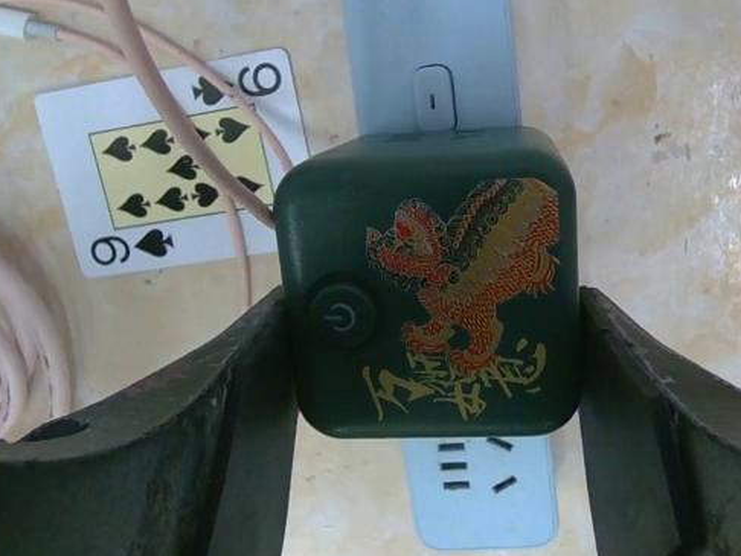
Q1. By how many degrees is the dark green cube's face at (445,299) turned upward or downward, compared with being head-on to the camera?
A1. Down by 16°

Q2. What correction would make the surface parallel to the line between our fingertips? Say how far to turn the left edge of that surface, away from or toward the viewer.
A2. Turn it toward the viewer by 6°

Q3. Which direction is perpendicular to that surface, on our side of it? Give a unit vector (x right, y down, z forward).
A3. x=-0.23, y=0.24, z=-0.94

